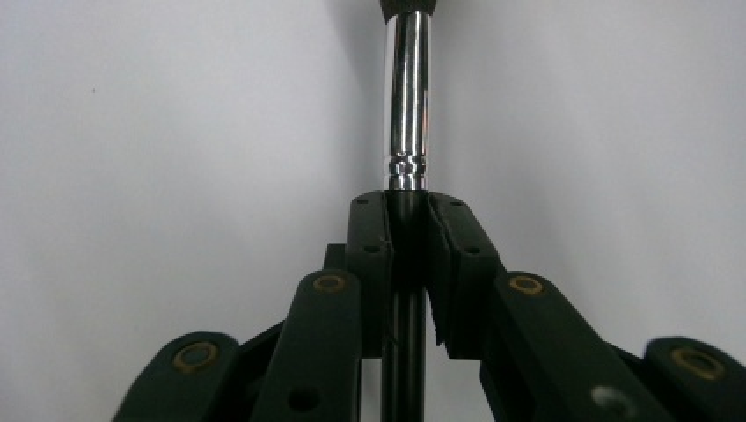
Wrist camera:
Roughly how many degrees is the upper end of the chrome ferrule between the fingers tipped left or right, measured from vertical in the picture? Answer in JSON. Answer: {"direction": "right", "degrees": 2}
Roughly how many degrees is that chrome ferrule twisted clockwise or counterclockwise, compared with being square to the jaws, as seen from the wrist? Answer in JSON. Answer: {"direction": "clockwise", "degrees": 2}
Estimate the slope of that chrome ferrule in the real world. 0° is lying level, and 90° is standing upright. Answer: 2°
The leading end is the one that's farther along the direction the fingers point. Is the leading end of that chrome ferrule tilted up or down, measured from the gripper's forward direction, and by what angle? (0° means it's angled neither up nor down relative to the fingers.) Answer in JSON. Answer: {"direction": "up", "degrees": 74}
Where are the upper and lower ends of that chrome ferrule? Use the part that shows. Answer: [411, 11] and [403, 189]
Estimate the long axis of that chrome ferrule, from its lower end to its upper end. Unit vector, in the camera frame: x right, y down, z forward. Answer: (0.04, -1.00, -0.03)
